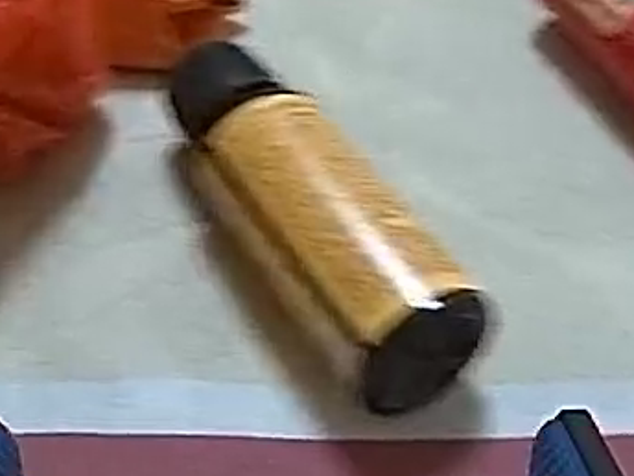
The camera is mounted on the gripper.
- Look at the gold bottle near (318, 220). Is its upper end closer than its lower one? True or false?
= False.
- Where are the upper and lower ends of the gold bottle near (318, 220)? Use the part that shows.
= (175, 59) and (460, 381)
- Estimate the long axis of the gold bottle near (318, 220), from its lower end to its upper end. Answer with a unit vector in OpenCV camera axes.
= x=-0.53, y=-0.61, z=0.60
